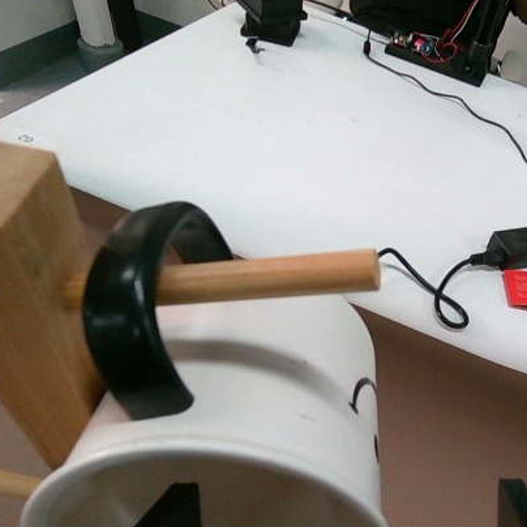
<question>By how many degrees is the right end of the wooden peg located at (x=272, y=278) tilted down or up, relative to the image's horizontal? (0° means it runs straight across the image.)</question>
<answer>4 degrees up</answer>
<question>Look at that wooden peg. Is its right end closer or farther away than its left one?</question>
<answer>Closer</answer>
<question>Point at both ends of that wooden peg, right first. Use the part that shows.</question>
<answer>(x=378, y=271) and (x=156, y=285)</answer>
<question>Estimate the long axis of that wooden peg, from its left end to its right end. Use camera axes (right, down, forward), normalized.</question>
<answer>(0.90, -0.08, -0.44)</answer>
